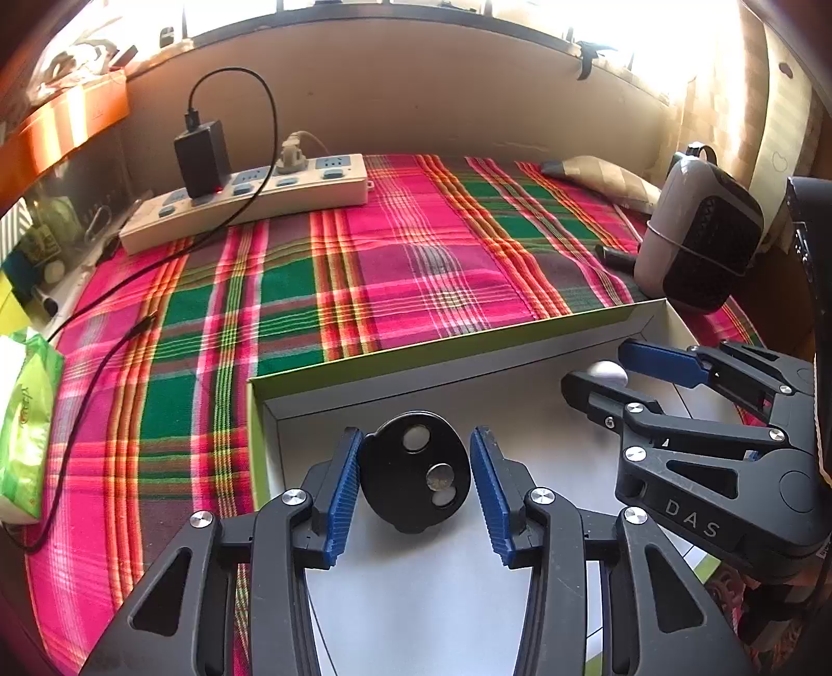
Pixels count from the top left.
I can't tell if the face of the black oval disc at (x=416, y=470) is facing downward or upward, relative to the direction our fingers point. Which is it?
upward

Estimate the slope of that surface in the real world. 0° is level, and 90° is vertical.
34°

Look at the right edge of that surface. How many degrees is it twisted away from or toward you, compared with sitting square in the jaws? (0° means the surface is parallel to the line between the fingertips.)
10° away from me

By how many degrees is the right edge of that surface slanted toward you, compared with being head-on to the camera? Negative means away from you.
-12

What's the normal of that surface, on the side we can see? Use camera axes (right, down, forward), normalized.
[0.19, -0.09, -0.98]

